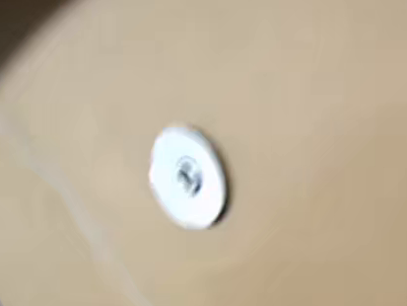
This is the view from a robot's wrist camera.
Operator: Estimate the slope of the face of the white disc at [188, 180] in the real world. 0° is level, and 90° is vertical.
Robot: 77 deg
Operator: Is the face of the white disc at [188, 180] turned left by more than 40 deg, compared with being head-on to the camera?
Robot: Yes
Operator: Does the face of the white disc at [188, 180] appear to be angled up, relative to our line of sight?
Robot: No
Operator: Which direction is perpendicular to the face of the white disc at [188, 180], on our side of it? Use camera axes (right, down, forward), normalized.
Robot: (-0.74, 0.17, -0.65)
